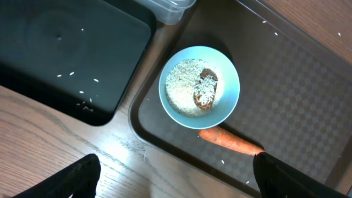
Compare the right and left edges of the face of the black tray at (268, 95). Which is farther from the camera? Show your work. Normal (right, down, forward): (0.11, 0.05, -0.99)
Result: Right.
